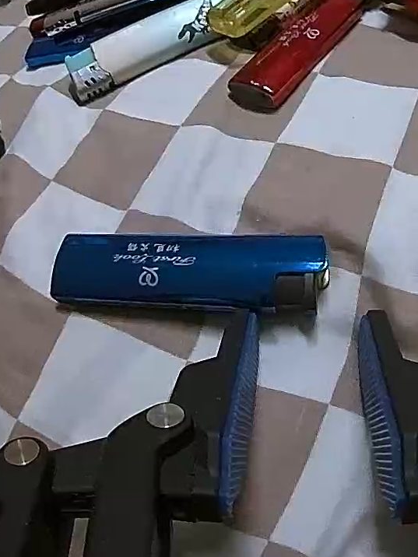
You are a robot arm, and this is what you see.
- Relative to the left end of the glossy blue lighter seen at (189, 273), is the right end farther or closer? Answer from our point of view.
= closer
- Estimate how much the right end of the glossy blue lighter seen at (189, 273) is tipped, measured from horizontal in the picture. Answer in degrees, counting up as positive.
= -1
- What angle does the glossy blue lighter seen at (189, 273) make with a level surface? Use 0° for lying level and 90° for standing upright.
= 1 degree
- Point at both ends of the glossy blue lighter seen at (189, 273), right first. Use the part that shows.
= (328, 274) and (51, 267)
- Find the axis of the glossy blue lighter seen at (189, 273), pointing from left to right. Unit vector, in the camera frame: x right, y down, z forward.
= [0.95, 0.01, -0.32]
